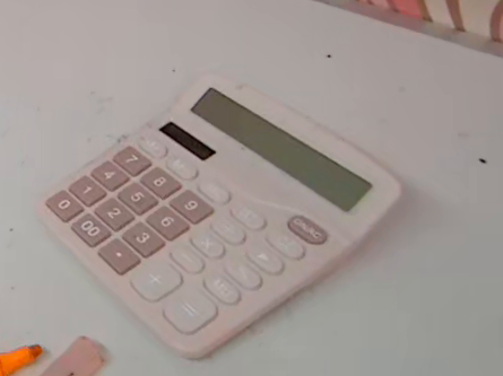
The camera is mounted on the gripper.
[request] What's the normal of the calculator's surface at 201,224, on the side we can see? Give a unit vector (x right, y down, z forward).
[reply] [0.03, -0.62, -0.78]
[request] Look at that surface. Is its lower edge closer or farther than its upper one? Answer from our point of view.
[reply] Closer
